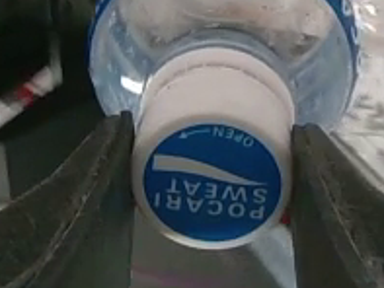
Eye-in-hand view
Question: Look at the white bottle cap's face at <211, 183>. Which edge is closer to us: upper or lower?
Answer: the upper edge

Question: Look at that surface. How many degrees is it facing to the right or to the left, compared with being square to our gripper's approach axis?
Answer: to the right by 2 deg

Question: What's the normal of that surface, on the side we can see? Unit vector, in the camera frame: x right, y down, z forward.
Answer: x=-0.01, y=0.43, z=-0.90

